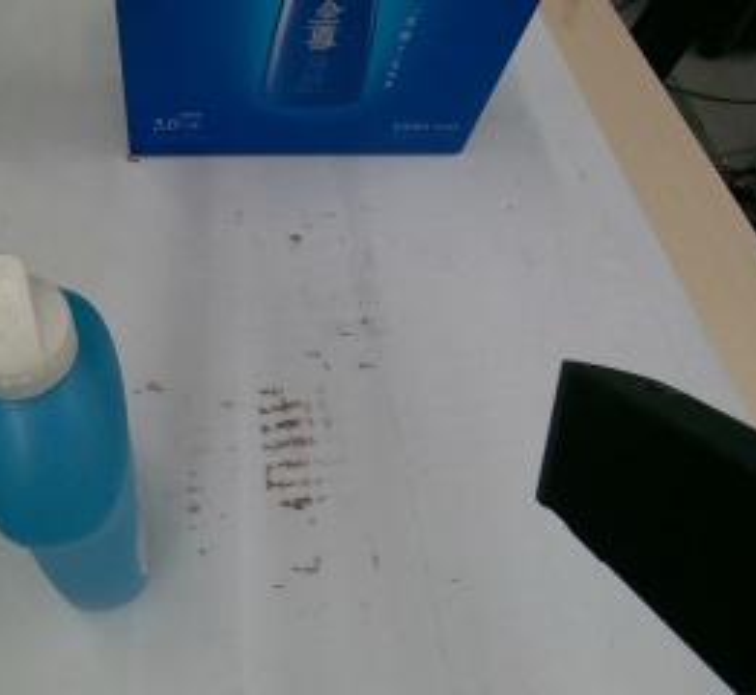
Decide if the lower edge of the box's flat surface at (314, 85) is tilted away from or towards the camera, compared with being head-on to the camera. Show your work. Normal (right, down, forward): (0.16, 0.86, -0.48)
Result: away
